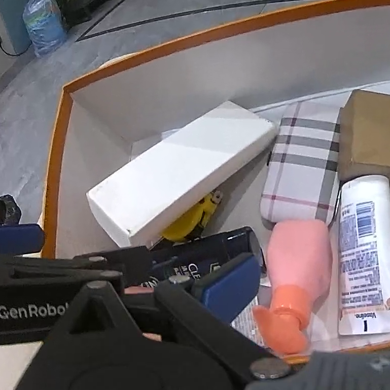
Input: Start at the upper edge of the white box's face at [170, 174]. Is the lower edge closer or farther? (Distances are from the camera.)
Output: closer
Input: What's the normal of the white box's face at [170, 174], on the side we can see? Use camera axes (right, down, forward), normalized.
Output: [-0.12, -0.63, -0.76]
